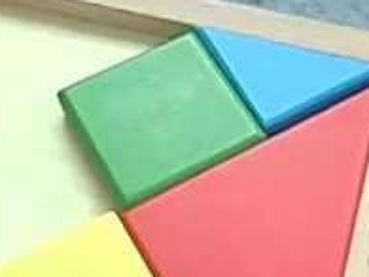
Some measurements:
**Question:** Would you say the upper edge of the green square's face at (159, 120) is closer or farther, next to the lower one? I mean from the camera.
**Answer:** Farther.

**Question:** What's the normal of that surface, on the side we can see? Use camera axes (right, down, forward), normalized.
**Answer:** (-0.07, -0.53, -0.84)

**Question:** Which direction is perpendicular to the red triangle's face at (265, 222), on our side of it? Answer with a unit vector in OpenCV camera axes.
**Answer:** (-0.06, -0.52, -0.85)

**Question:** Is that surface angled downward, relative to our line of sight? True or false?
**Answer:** False.

